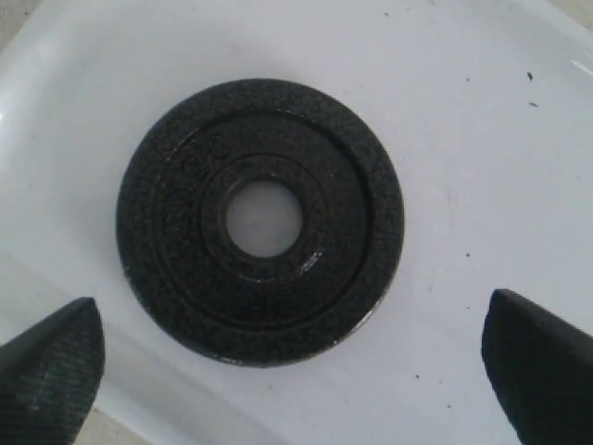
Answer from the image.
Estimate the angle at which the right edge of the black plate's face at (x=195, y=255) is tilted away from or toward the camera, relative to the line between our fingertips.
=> 3 degrees away from the camera.
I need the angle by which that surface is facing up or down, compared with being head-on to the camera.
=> 0 degrees.
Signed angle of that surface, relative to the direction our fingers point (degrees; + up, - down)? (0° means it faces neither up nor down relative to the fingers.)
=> 27
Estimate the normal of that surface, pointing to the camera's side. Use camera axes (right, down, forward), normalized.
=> [0.07, -0.07, -1.00]
